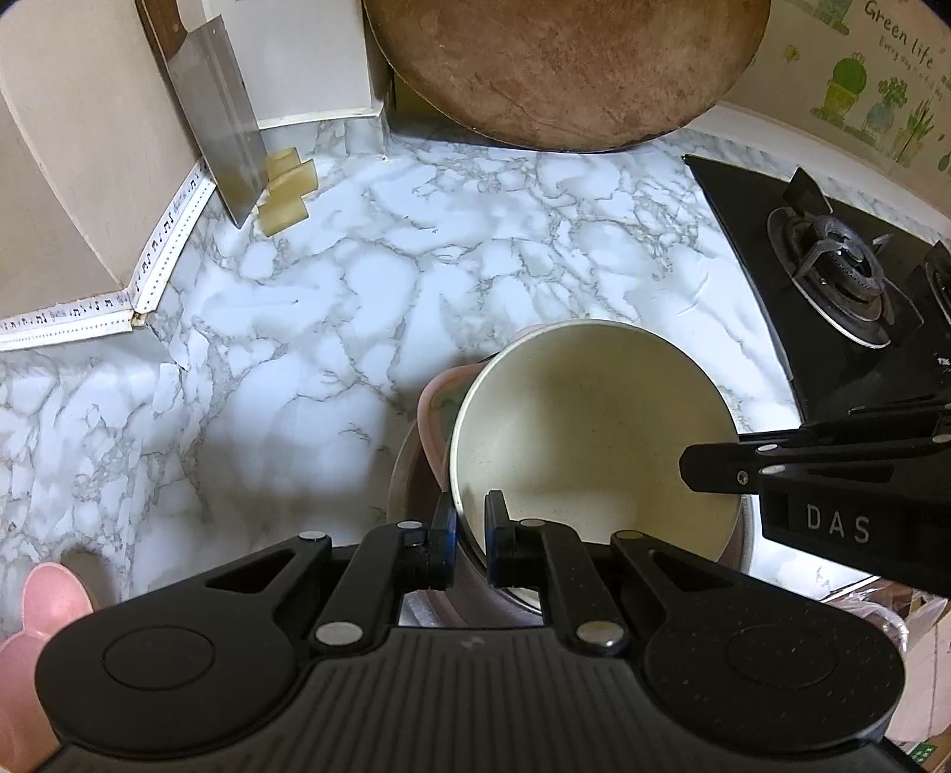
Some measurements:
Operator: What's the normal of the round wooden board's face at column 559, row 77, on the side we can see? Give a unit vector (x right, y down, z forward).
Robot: (0.10, 0.90, -0.43)
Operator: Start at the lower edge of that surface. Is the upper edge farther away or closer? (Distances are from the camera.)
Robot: Closer
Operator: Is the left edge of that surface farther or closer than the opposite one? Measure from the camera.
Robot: Closer
